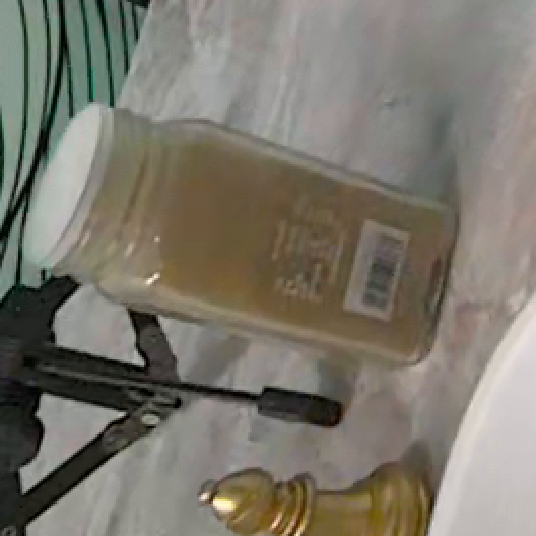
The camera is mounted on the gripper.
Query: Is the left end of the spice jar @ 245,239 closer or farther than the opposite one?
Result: Closer
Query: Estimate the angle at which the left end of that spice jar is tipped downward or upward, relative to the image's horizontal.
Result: Upward by 15 degrees
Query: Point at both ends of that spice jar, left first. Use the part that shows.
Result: 36,181 and 445,294
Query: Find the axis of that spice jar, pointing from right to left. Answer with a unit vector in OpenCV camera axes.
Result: (-0.94, -0.27, -0.23)
